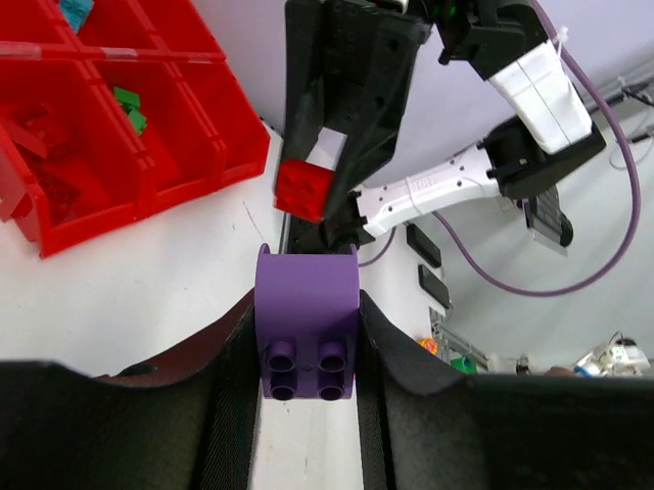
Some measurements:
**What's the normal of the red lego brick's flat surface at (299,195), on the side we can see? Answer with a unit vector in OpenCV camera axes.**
x=-0.31, y=0.49, z=-0.82

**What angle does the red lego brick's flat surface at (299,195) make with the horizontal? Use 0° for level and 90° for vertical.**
88 deg.

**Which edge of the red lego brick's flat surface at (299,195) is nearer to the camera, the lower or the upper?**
Upper.

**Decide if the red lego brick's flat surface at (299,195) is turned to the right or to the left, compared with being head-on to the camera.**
Left.

